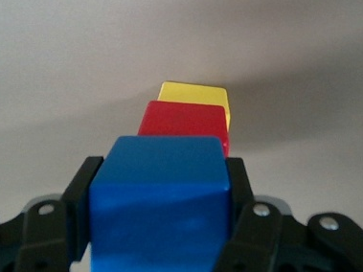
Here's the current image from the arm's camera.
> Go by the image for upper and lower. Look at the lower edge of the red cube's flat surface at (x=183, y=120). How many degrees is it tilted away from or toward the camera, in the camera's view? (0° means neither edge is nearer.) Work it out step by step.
Normal (right, down, forward): (0.10, -0.86, -0.50)
Result: Toward the camera by 62 deg.
